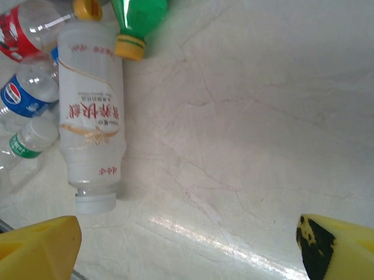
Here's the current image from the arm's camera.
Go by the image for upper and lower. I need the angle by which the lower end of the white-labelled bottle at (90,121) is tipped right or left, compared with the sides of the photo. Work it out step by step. Ends: lower (99,212); upper (80,21)
Result: right by 6 degrees
